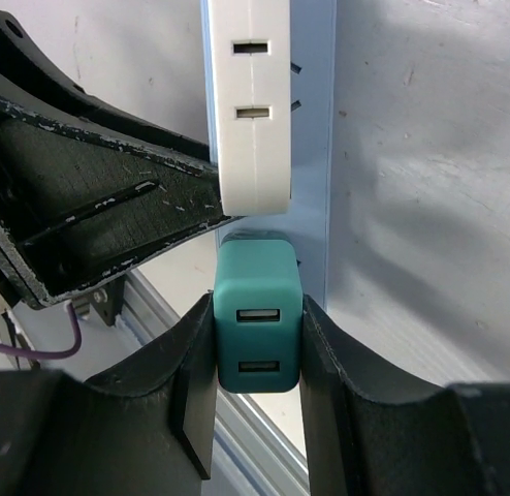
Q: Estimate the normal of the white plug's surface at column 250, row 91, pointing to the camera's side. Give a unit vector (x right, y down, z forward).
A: x=0.05, y=0.33, z=-0.94
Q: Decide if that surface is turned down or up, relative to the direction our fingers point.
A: Up
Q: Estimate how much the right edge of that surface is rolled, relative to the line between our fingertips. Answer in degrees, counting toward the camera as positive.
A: -4
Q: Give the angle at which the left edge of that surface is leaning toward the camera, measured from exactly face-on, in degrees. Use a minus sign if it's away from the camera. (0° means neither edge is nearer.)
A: 2
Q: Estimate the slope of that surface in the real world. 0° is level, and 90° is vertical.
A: 47 degrees
